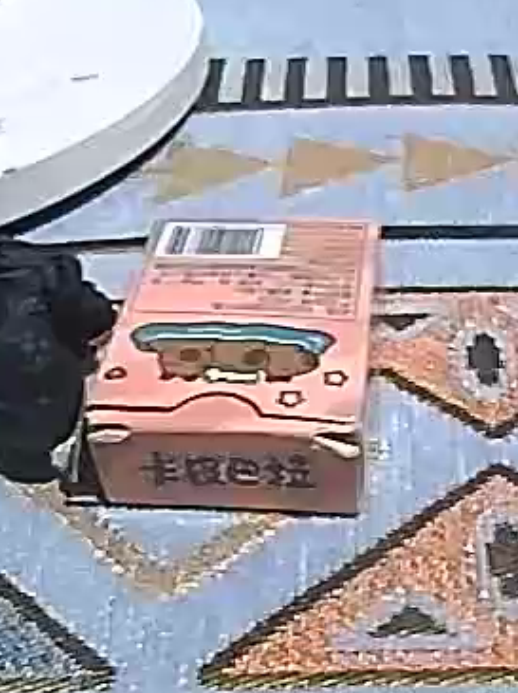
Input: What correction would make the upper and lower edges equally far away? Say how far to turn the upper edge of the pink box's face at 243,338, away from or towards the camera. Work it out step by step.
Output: Normal (right, down, forward): x=-0.05, y=-0.78, z=-0.62
Result: Turn it towards the camera by 52 degrees.
